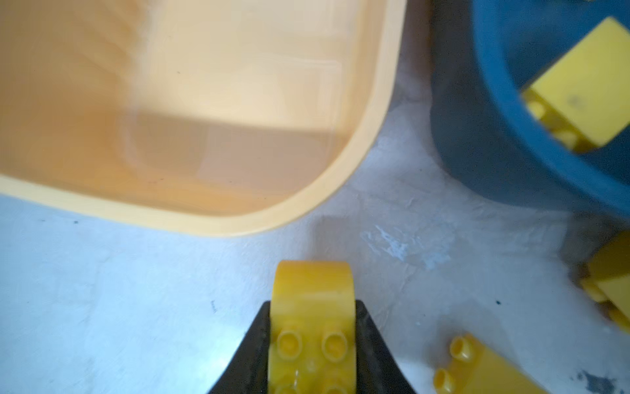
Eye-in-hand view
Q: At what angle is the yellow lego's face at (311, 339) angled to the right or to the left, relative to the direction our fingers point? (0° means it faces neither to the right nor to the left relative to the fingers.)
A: 5 deg left.
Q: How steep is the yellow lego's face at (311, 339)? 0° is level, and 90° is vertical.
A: 7 deg.
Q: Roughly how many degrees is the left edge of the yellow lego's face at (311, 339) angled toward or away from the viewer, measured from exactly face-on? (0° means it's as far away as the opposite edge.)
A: 3 deg away.
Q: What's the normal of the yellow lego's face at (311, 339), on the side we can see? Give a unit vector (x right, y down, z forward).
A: (-0.04, -0.21, -0.98)
